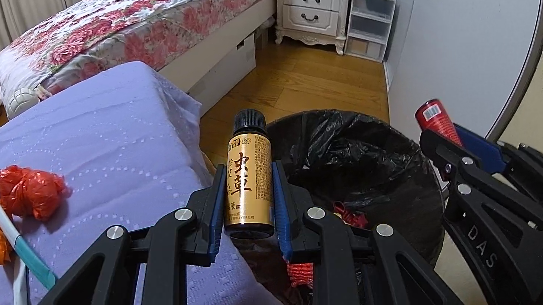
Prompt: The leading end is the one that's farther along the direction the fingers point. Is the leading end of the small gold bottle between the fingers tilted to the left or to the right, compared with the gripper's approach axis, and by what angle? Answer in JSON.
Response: {"direction": "right", "degrees": 2}

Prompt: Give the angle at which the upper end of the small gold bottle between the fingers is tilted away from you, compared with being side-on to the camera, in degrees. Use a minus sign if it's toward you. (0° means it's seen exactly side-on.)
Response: 32

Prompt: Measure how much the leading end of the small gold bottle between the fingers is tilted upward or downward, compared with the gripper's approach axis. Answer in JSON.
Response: {"direction": "up", "degrees": 31}

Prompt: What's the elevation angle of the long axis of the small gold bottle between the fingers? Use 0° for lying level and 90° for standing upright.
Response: 4°

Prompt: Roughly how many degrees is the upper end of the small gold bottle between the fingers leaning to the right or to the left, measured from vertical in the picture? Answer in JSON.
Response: {"direction": "right", "degrees": 1}

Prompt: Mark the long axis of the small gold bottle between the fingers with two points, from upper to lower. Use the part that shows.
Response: (250, 109) and (247, 238)

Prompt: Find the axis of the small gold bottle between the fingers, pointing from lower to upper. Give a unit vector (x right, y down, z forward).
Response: (-0.04, -0.83, 0.56)

